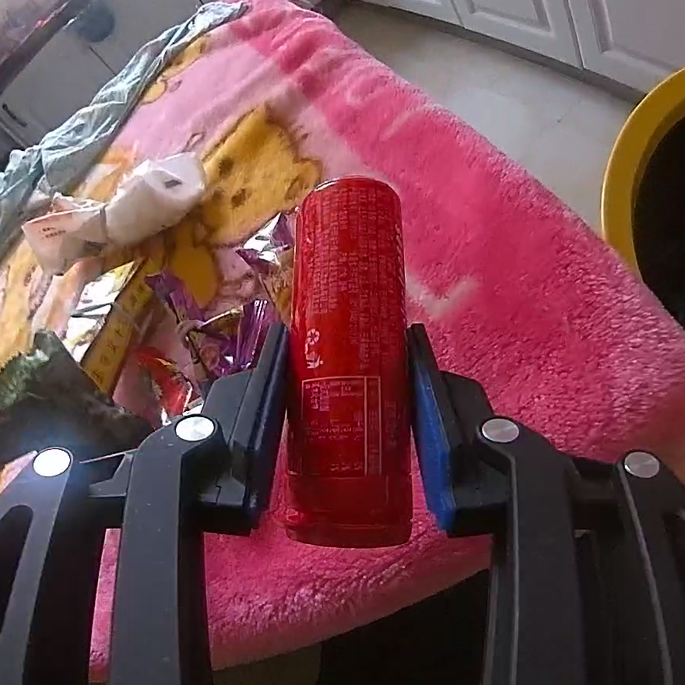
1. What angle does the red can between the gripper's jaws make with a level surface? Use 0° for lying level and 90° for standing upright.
12°
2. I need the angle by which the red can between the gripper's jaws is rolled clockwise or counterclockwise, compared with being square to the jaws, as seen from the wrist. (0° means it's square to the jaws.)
1° counterclockwise
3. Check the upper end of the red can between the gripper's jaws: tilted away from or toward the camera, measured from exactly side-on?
away from the camera
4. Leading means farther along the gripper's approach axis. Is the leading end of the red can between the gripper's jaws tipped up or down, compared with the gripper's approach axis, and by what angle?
48° up
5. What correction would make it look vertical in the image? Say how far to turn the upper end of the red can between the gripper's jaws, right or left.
turn it 1° right
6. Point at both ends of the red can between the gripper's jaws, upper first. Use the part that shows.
(347, 177) and (351, 547)
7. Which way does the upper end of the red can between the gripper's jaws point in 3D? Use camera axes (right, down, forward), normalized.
[-0.01, -0.97, 0.22]
